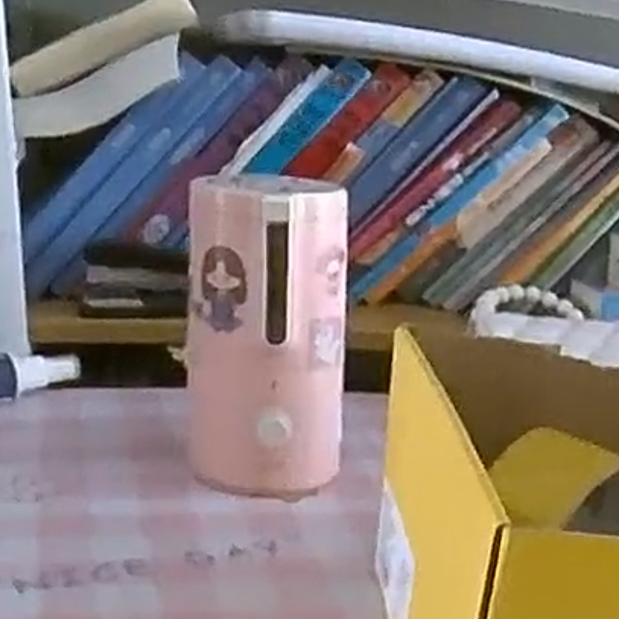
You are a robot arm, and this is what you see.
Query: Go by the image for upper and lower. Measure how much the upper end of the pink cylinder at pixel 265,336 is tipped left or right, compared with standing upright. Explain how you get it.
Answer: Ends: upper 269,176; lower 258,496
Axis, lower to upper (right, down, forward): (0.06, -0.98, -0.20)
Up: (0.05, -0.97, -0.23)
Result: 0°
